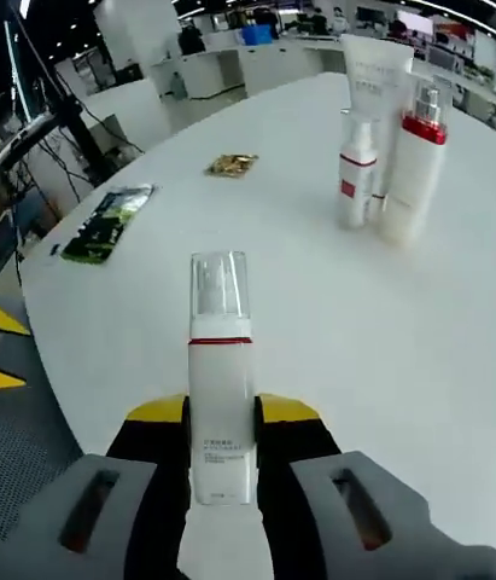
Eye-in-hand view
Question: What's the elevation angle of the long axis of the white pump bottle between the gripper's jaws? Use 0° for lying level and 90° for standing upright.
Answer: 16 deg

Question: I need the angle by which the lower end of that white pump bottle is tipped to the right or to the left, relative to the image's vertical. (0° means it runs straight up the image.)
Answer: right by 1 deg

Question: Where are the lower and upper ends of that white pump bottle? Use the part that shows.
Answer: (223, 506) and (218, 251)

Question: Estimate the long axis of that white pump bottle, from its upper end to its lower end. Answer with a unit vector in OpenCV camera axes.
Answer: x=0.05, y=0.96, z=-0.27

